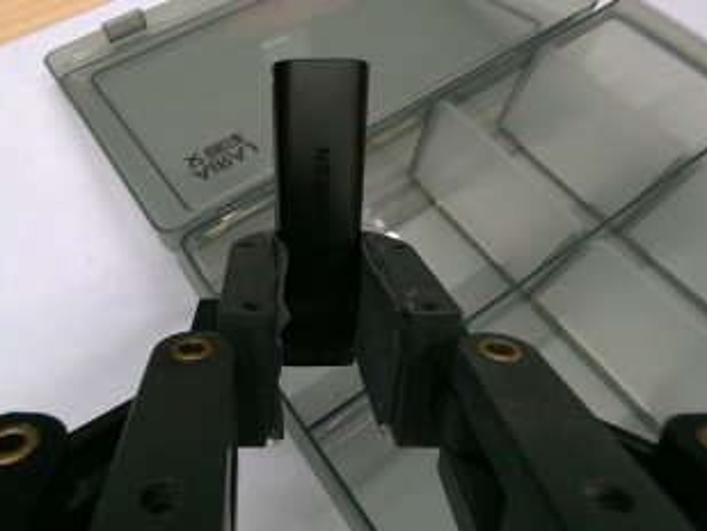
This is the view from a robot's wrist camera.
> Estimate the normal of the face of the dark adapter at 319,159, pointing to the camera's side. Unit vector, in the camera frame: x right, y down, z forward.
(0.12, 0.34, -0.93)
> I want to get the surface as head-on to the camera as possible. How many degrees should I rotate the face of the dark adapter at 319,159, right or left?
Turn it 3 degrees left
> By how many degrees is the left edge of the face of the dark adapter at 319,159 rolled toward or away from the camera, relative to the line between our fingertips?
0 degrees
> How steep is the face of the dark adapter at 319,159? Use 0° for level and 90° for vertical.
48 degrees
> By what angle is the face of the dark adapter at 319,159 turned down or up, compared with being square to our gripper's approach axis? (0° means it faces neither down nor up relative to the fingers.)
2 degrees down
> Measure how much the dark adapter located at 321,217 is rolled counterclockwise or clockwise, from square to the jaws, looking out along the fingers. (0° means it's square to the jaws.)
2 degrees counterclockwise
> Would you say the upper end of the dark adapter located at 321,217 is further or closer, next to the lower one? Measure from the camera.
Closer
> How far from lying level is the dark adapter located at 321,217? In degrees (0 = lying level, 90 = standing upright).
46 degrees
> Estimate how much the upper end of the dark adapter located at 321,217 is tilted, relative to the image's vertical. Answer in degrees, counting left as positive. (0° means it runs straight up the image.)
0
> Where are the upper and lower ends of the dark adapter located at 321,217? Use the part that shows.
320,59 and 323,365
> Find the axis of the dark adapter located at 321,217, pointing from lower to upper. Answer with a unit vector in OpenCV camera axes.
(0.01, -0.95, -0.31)
